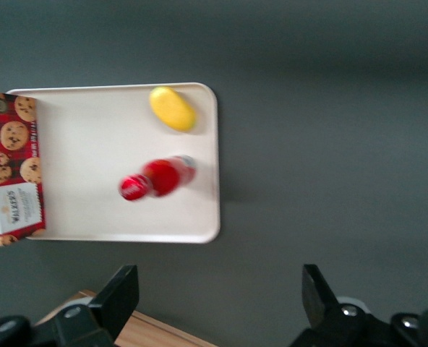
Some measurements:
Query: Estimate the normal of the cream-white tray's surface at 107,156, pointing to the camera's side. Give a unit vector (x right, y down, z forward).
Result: [-0.16, 0.11, -0.98]
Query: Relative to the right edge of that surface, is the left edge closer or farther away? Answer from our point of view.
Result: farther away
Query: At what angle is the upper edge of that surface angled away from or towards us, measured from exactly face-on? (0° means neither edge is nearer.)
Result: 4° towards
